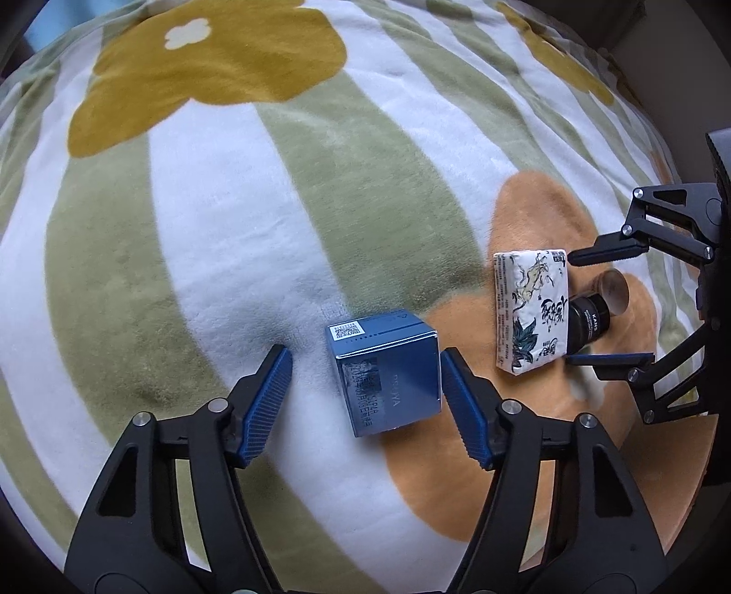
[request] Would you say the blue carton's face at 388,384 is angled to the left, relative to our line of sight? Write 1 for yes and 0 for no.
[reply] 0
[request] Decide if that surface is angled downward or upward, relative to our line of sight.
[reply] Downward
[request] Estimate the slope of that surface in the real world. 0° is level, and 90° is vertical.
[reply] 24°
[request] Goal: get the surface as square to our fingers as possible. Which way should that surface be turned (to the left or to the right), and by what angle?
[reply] Turn it 13° to the left
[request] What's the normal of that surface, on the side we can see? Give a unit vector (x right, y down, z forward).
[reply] [0.23, 0.18, -0.96]
